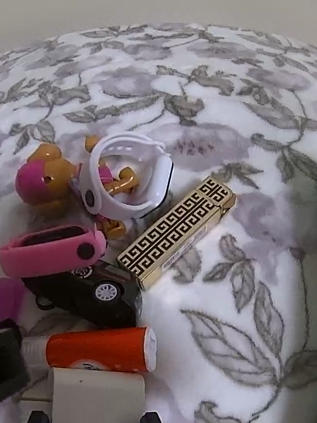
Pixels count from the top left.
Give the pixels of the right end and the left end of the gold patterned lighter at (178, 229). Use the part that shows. (227, 186) and (129, 274)
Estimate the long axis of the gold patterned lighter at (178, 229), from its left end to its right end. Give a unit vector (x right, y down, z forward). x=0.70, y=-0.62, z=0.36
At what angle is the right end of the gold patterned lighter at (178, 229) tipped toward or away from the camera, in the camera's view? 23° away
